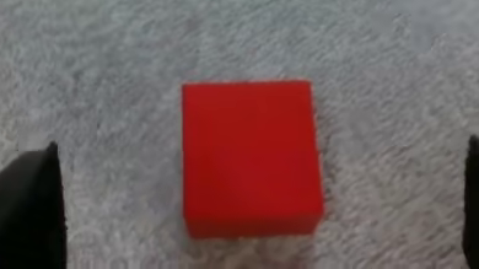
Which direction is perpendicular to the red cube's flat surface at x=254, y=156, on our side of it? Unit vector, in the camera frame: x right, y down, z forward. [0.02, -0.25, -0.97]
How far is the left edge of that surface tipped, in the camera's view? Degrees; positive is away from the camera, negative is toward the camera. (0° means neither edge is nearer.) -2
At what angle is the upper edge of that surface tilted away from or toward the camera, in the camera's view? away from the camera by 13 deg
